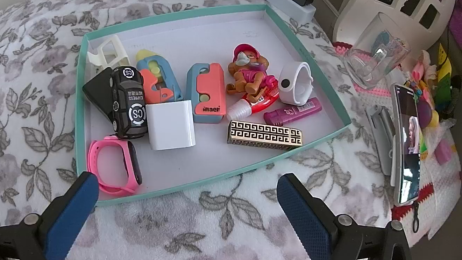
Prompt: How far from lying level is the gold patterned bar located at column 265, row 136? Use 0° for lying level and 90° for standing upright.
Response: 0°

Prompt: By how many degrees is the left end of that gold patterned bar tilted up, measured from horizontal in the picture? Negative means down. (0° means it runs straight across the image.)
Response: 8

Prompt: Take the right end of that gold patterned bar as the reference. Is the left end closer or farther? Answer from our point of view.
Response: closer

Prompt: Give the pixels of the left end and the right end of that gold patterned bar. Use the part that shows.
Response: column 227, row 131 and column 302, row 141

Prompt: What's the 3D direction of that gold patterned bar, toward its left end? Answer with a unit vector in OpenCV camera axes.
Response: [-0.98, -0.15, -0.12]

